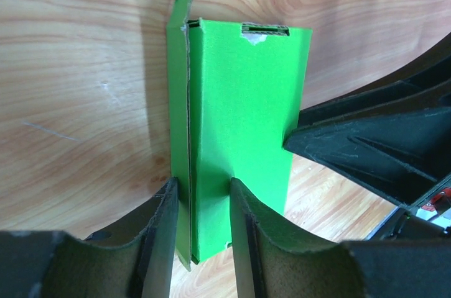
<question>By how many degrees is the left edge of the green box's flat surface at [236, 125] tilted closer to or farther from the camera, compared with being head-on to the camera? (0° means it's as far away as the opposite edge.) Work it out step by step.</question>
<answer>Normal (right, down, forward): x=0.65, y=0.31, z=-0.69
Result: Closer to the camera by 45°.</answer>
